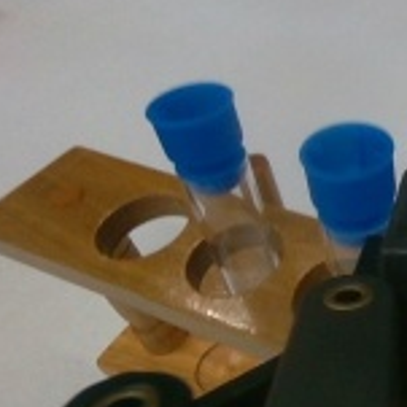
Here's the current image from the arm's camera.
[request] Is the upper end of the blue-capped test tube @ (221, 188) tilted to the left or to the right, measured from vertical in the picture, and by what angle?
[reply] To the left by 20 degrees
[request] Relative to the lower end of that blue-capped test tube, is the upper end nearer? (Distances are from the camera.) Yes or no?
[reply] Yes
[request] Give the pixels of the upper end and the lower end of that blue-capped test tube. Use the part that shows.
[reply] (184, 85) and (258, 288)
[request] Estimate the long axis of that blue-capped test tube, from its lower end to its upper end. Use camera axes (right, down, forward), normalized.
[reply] [-0.28, -0.74, -0.62]
